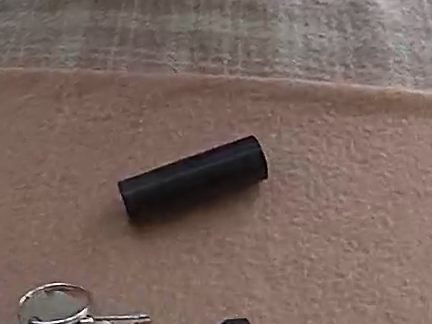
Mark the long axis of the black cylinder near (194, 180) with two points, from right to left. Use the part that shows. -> (264, 156) and (123, 204)
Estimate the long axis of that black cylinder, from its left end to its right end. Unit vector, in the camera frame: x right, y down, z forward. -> x=0.93, y=-0.31, z=0.19
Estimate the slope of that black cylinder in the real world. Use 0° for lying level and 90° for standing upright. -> 0°
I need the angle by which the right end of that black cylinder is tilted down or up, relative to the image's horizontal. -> Up by 19°
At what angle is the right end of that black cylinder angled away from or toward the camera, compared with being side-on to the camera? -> Away from the camera by 8°
